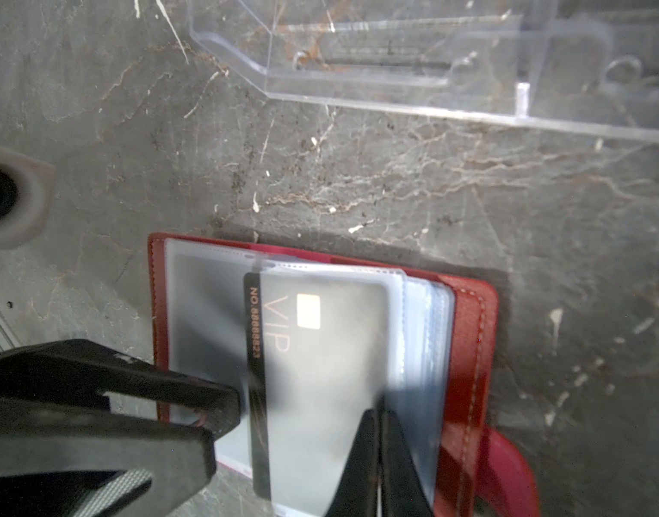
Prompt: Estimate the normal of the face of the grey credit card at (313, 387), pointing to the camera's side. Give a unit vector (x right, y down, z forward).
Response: (-0.56, 0.10, -0.83)

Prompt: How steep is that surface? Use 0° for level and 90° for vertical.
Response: 4 deg.

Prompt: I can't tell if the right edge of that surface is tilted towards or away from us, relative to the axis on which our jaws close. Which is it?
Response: Towards us.

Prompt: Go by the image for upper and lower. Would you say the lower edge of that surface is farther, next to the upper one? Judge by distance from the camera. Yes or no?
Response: Yes.

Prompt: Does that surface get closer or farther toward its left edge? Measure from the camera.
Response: Farther.

